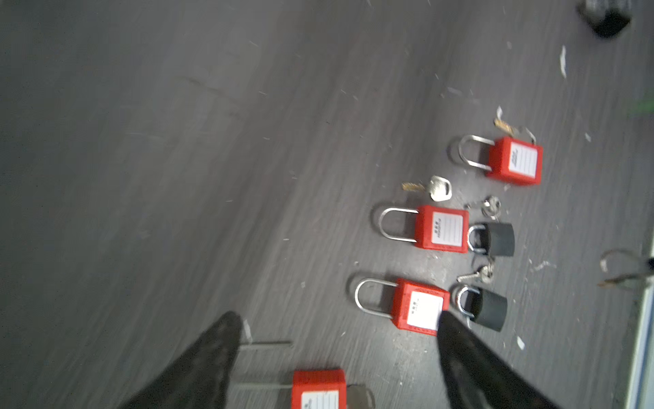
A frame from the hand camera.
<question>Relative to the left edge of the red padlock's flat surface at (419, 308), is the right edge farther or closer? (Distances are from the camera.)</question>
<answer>farther</answer>
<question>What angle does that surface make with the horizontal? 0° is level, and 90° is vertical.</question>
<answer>0°</answer>
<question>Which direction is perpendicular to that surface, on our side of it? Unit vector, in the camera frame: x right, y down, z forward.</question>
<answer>x=0.08, y=-0.07, z=-0.99</answer>
